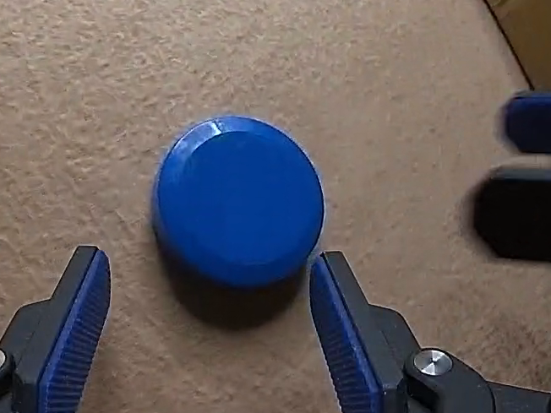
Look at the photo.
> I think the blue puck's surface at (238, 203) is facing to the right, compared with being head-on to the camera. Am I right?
yes
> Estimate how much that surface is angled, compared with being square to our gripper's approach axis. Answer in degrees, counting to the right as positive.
16
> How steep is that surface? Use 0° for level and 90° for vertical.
3°
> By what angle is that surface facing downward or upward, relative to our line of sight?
13° upward
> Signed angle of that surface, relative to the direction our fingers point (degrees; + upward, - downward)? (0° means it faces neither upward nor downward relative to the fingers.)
37
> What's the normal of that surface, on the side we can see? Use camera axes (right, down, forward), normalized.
[0.35, -0.22, -0.91]
